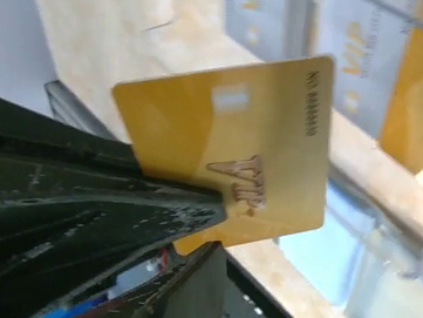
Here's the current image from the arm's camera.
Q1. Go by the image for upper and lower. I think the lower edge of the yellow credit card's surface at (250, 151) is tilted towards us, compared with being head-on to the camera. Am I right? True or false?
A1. false

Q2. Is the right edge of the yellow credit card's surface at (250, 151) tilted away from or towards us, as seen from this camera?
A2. away from us

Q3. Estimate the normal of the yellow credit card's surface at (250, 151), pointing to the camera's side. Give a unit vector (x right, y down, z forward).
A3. (0.10, 0.73, -0.67)

